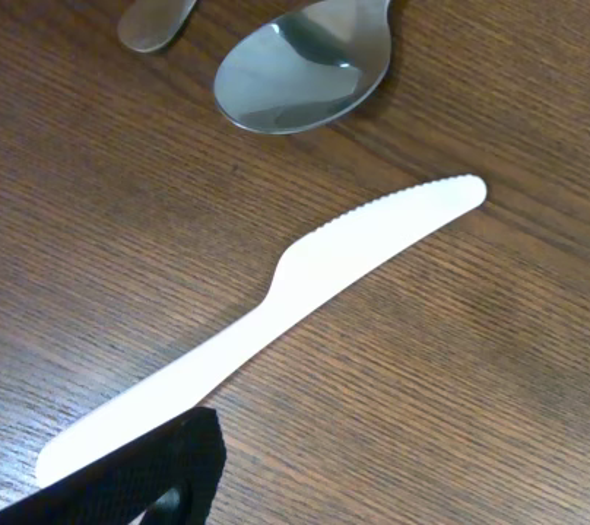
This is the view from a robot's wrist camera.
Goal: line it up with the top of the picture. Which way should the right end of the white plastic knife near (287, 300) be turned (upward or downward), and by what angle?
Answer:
turn it down by 37°
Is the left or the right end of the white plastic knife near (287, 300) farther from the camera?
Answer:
left
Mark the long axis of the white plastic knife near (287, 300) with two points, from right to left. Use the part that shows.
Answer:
(469, 162) and (41, 487)
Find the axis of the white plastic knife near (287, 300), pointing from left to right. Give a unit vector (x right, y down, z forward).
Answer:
x=0.76, y=-0.61, z=-0.23
